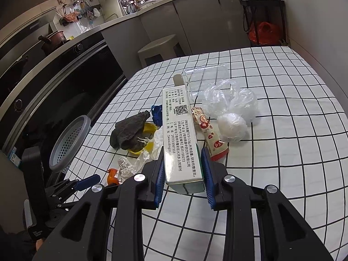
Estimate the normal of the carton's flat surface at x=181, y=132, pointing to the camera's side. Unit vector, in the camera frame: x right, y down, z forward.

[-0.25, -0.52, -0.81]

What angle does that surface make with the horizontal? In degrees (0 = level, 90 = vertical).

11°

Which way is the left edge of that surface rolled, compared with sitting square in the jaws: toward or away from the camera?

away

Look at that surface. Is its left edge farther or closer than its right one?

farther

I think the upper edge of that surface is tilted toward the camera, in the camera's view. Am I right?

no

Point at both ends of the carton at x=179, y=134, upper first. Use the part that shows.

x=172, y=75 and x=187, y=194

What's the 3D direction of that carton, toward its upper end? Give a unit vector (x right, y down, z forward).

[-0.08, -0.82, 0.56]

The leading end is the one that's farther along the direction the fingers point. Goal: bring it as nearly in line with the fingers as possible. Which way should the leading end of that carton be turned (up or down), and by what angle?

turn it 37° down

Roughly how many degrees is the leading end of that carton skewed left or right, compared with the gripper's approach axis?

8° left

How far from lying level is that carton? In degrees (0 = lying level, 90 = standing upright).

9°

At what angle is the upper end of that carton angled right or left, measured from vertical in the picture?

7° left

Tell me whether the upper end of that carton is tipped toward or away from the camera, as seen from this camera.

away

